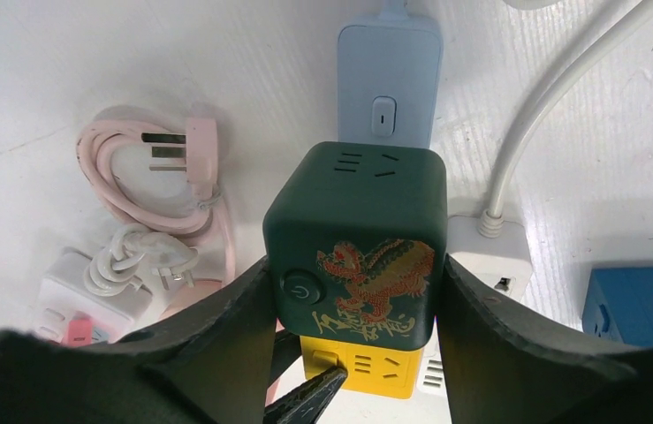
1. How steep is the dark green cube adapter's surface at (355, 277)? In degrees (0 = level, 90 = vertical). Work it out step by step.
Normal (right, down, forward): [-0.25, 0.52, -0.81]
Up: [-0.24, 0.60, -0.76]
Result: 5°
